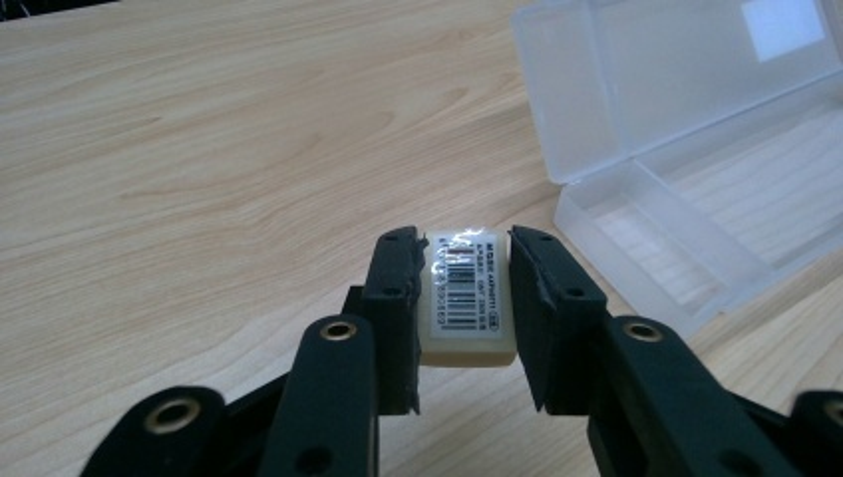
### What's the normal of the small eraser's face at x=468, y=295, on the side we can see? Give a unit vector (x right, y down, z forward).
(-0.03, -0.46, -0.89)

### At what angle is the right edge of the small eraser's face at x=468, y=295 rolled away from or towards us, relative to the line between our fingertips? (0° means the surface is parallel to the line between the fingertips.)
towards by 2 deg

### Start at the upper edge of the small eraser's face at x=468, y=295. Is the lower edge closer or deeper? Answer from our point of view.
closer

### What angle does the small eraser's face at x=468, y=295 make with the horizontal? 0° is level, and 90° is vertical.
11 deg

